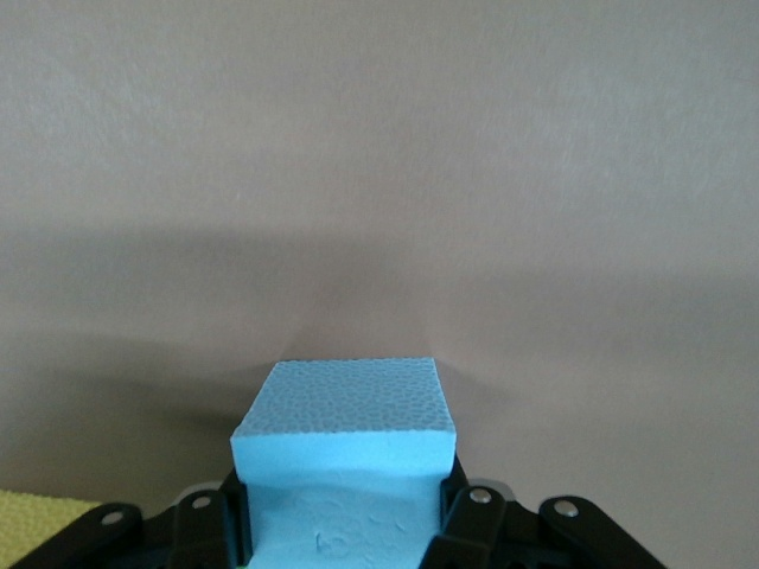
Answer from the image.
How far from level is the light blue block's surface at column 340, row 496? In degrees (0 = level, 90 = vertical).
3°.

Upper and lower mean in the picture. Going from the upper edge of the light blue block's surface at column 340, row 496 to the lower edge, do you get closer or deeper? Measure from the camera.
Deeper.

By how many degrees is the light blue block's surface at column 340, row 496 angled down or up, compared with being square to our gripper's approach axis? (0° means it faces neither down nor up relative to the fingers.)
6° down.

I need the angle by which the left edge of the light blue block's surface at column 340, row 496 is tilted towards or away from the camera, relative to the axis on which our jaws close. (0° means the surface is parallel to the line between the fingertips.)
1° towards.

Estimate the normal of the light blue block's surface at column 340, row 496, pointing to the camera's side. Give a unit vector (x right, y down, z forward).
[0.02, 0.22, -0.98]

